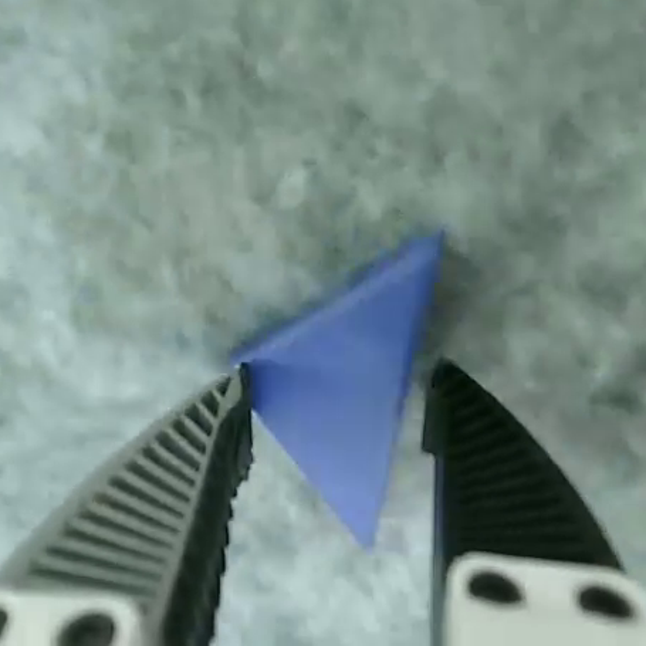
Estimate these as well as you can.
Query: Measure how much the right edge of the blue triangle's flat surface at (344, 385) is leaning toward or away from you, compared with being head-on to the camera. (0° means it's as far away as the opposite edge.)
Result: 6° toward
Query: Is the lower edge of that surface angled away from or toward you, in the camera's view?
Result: away
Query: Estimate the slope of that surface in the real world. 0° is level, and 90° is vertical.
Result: 6°
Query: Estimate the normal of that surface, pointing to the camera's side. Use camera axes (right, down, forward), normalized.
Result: (-0.12, 0.42, -0.90)
